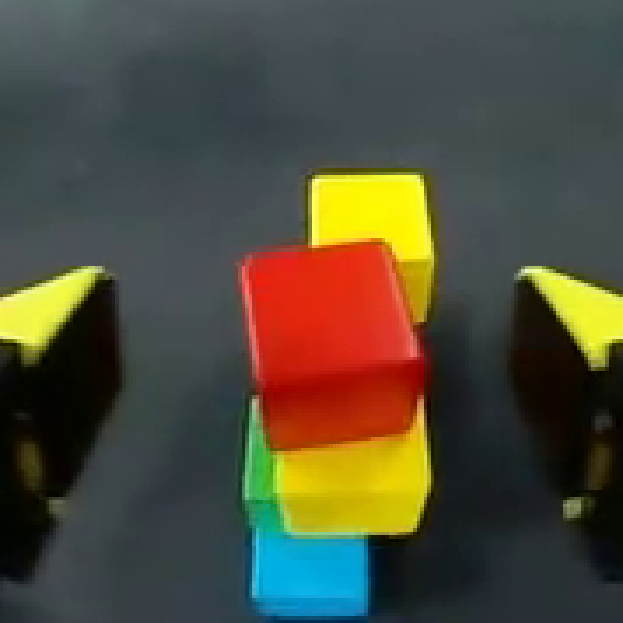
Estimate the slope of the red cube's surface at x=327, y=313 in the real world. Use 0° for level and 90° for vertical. 1 degree
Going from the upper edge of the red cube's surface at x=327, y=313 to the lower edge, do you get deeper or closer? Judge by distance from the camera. closer
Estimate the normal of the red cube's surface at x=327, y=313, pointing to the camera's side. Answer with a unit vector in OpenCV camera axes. [-0.07, -0.54, -0.84]
